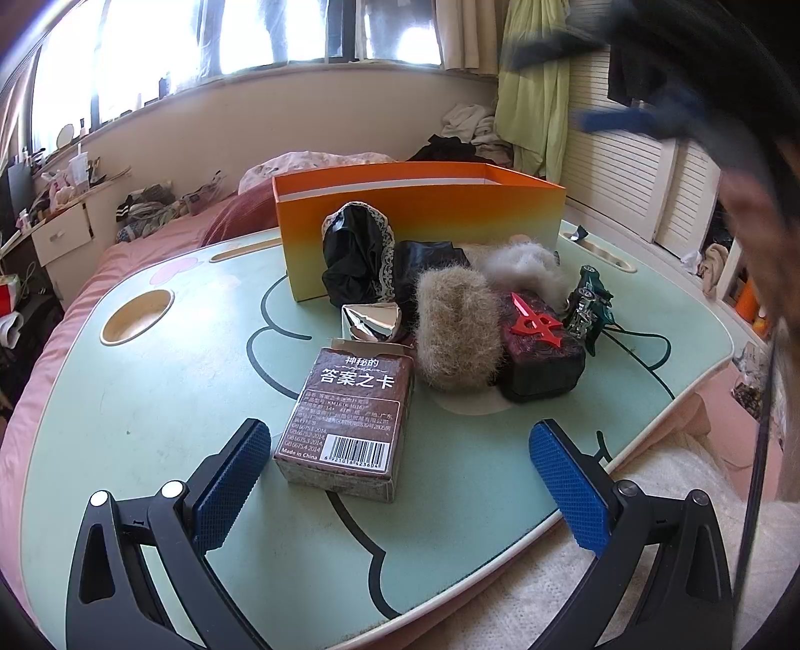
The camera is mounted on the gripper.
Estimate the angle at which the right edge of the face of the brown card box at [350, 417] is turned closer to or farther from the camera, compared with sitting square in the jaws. 1 deg closer to the camera
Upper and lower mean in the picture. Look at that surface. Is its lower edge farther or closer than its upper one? Closer
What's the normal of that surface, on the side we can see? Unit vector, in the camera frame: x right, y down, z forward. [-0.01, -0.78, -0.62]
